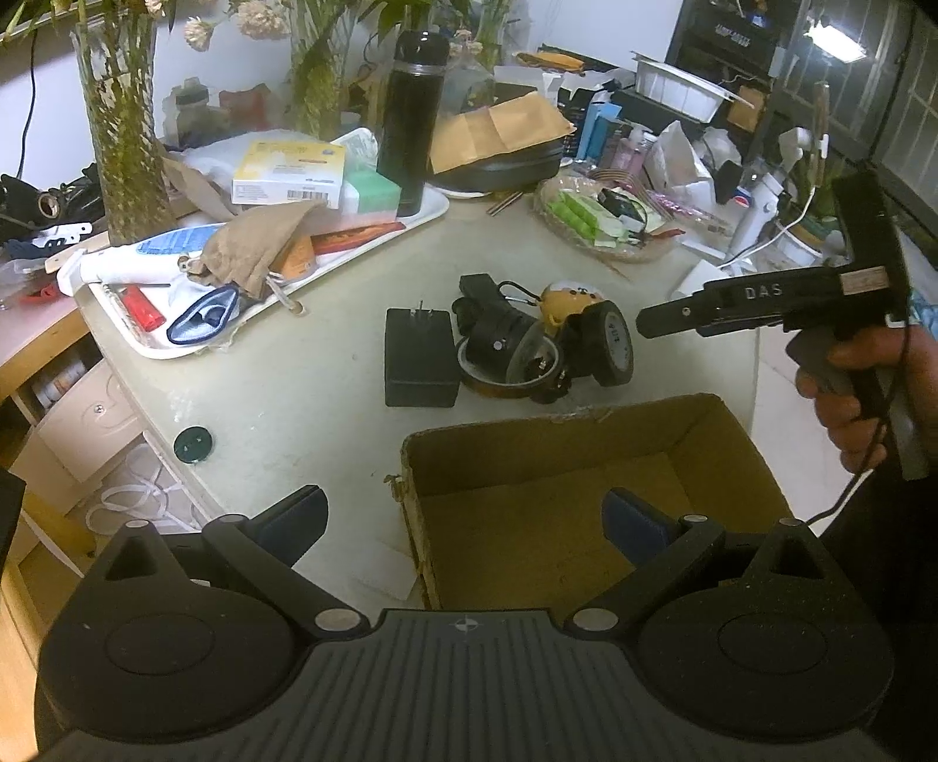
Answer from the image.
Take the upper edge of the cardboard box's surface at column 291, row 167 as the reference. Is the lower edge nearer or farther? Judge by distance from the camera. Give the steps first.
Normal (right, down, forward): [0.32, -0.56, -0.76]
Result: nearer
